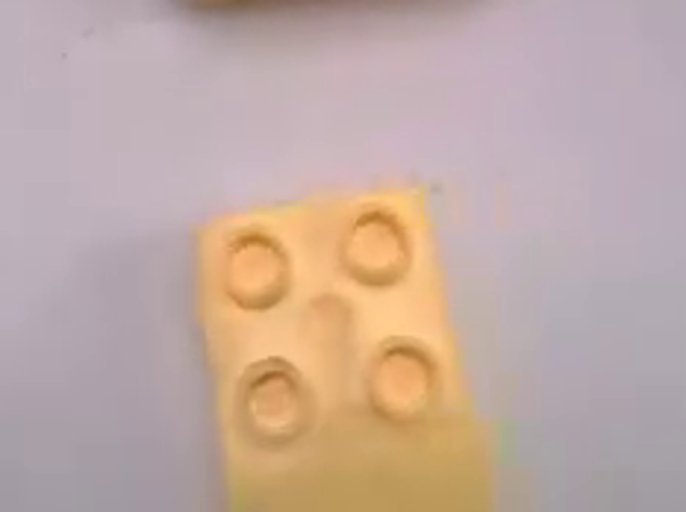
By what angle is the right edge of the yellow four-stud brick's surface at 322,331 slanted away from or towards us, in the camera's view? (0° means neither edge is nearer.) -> Towards by 3°
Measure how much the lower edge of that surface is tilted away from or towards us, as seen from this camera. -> Towards by 8°
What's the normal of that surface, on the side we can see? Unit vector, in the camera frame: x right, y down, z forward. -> (-0.04, -0.19, -0.98)
